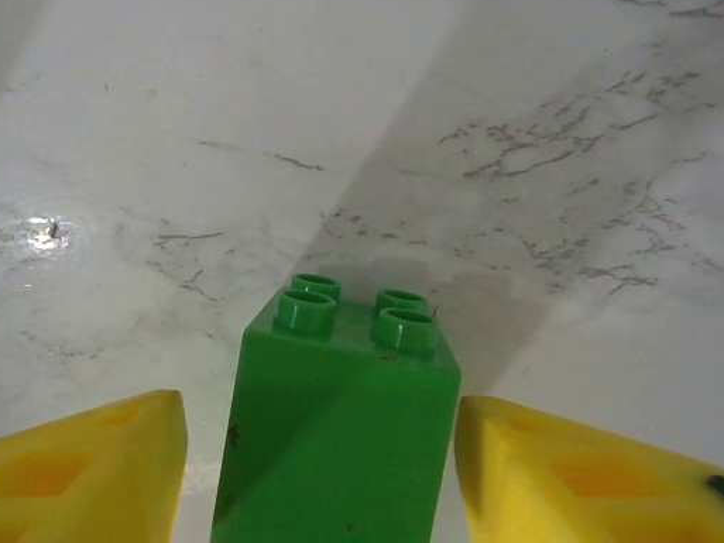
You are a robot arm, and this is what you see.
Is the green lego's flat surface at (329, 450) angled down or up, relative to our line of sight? Down.
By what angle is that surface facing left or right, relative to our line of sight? Left by 4°.
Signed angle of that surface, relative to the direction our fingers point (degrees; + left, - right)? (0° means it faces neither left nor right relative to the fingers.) 4
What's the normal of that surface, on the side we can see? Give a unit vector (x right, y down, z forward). [0.00, 0.18, -0.98]
